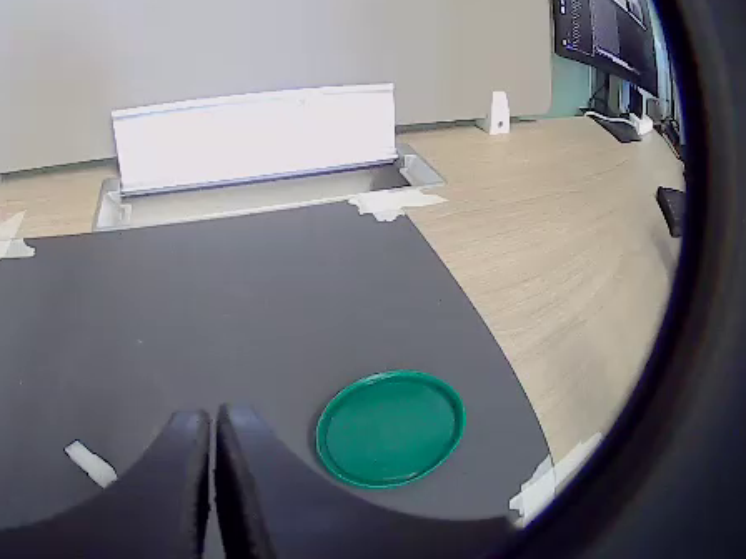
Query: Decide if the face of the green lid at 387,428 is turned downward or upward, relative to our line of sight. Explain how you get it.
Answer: Normal (right, down, forward): x=0.07, y=-0.76, z=-0.64
Result: up
